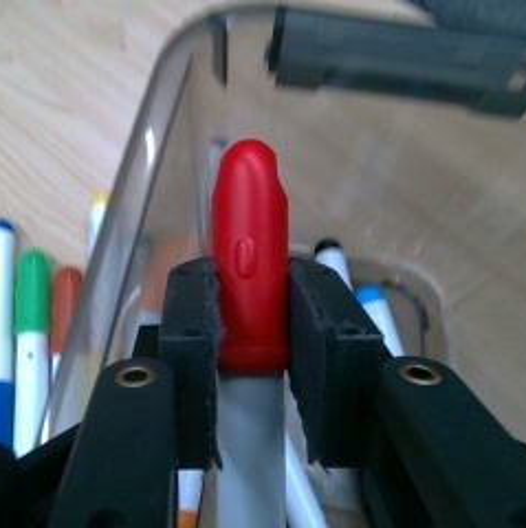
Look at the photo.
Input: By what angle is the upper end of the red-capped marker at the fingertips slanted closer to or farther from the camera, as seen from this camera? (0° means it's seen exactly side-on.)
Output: Farther by 19°
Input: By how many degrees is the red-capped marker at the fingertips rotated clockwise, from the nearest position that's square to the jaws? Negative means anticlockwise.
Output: -3
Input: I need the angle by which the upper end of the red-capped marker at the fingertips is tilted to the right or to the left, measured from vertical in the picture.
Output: Left by 4°
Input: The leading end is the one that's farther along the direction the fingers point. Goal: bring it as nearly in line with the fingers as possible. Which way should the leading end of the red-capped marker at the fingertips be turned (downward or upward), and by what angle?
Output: Turn it down by 54°
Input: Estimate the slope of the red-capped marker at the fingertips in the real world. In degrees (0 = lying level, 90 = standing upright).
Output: 8°
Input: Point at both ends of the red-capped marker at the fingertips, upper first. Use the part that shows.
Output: <245, 140> and <260, 373>
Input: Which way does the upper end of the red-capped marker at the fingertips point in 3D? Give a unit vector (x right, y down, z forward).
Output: x=-0.07, y=-0.95, z=0.30
